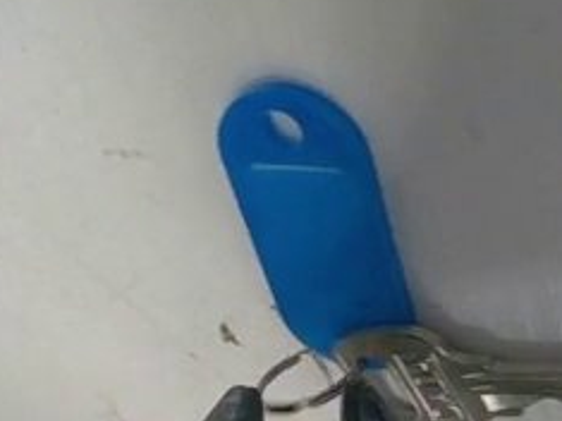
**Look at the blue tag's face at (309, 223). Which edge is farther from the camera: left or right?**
The left edge

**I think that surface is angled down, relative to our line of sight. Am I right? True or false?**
True

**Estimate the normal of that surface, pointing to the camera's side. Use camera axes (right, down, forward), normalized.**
x=-0.48, y=0.59, z=-0.65

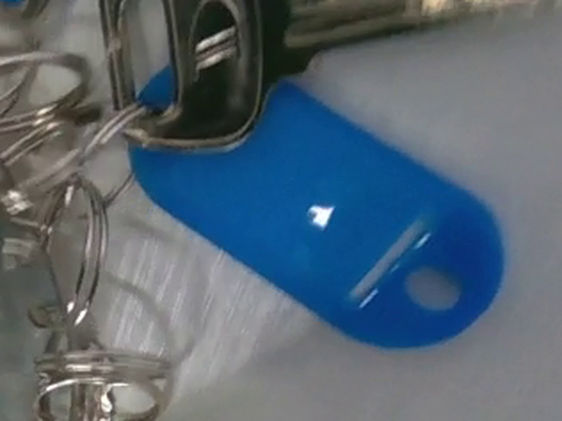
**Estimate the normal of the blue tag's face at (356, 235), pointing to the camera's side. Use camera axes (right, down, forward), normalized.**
x=-0.24, y=0.34, z=-0.91

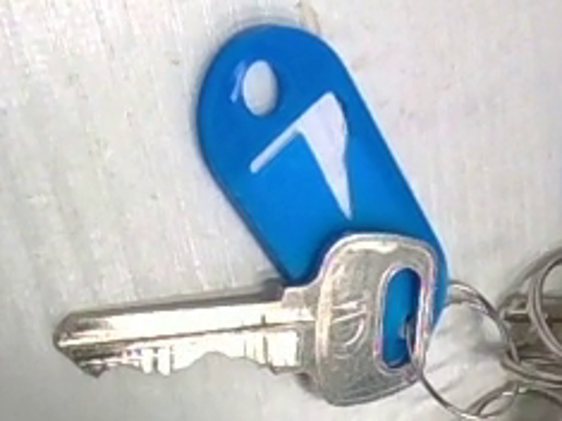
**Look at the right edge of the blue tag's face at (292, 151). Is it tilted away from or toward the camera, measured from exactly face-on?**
Away from the camera

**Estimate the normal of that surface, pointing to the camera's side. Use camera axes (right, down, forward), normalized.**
x=0.46, y=0.15, z=-0.87

